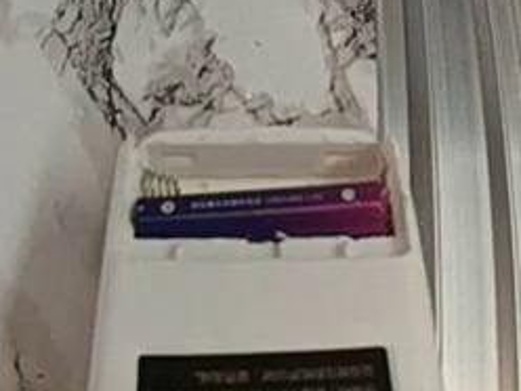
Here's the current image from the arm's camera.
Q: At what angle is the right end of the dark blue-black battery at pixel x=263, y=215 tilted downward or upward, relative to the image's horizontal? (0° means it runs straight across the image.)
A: Up by 2°.
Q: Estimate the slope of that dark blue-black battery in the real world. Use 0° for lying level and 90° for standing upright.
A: 25°.
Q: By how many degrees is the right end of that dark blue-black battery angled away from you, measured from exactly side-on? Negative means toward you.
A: -2
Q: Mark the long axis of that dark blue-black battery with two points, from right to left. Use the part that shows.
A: x=393, y=209 and x=133, y=219
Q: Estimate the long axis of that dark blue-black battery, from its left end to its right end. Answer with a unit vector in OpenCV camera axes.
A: (1.00, -0.04, -0.03)
